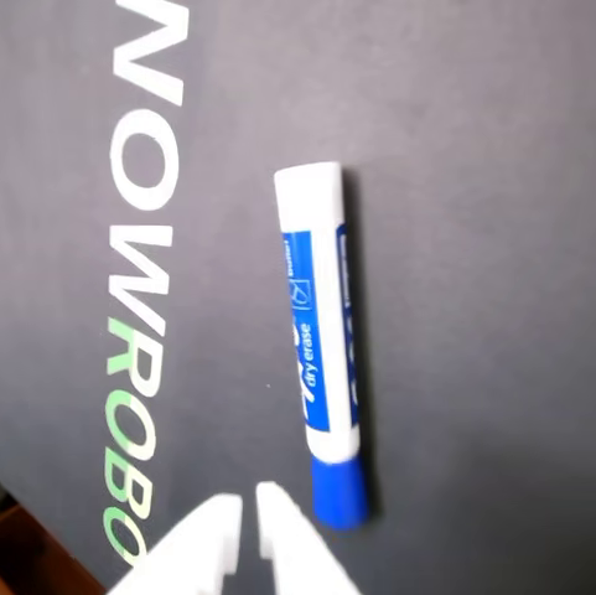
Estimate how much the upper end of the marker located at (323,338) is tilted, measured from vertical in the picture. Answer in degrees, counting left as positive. 6
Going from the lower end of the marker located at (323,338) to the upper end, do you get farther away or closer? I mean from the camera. closer
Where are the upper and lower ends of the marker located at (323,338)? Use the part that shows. (306,165) and (343,528)
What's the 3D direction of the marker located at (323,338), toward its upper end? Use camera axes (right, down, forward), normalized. [-0.11, -0.97, -0.23]
